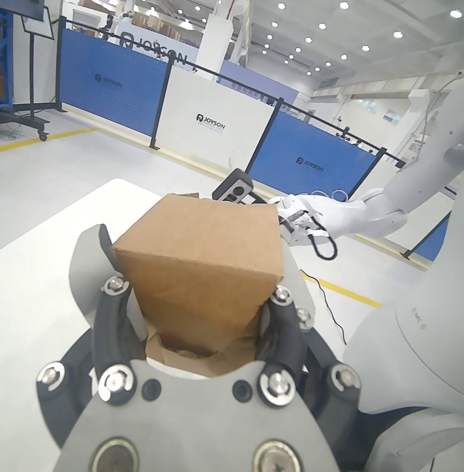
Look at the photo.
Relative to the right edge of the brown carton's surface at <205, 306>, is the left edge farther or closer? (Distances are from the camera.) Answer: farther
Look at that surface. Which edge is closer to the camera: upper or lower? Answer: upper
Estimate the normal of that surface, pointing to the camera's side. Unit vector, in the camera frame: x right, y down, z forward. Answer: (-0.09, 0.50, -0.86)
